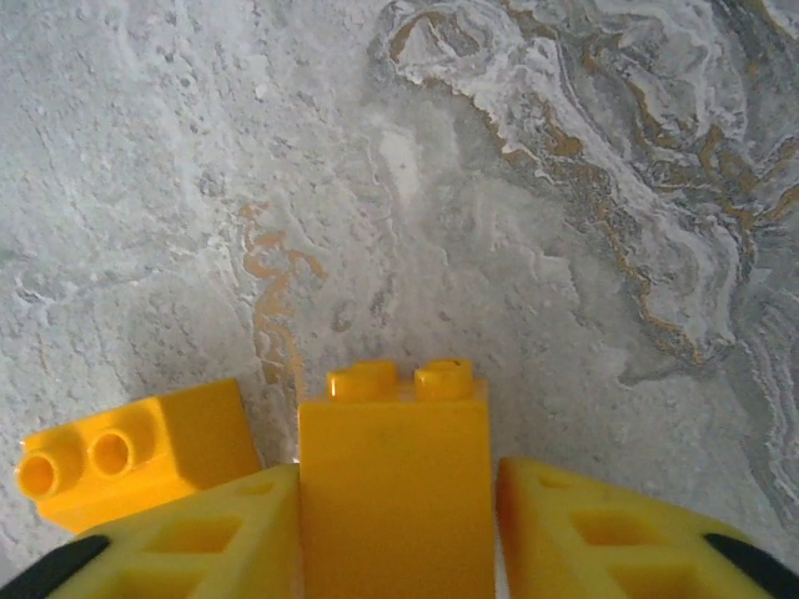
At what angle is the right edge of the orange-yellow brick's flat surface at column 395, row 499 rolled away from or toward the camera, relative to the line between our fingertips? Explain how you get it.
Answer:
Normal (right, down, forward): x=-0.11, y=0.00, z=-0.99
Line between the fingertips: x=1.00, y=-0.02, z=-0.01
Result: toward by 6°
